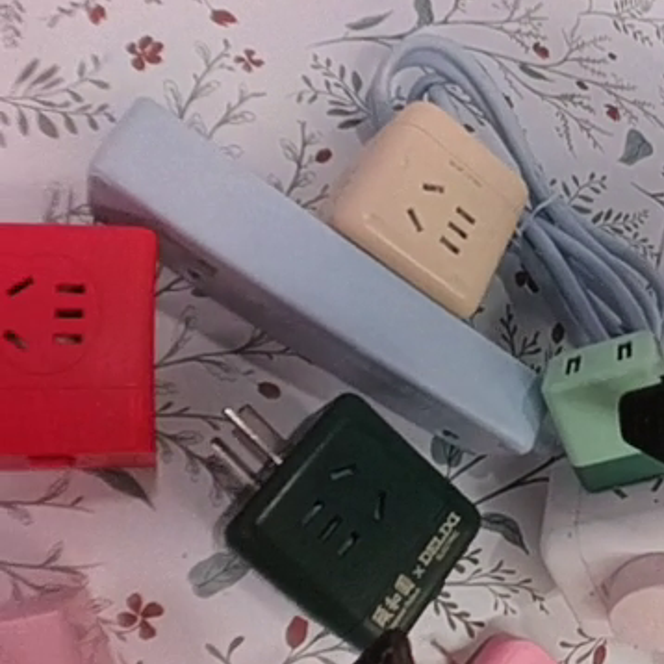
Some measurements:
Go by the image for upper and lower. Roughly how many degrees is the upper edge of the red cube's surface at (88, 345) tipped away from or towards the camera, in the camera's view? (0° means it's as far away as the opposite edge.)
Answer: 14 degrees away.
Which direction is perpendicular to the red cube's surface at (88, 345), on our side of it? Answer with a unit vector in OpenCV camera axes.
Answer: x=0.29, y=-0.26, z=-0.92
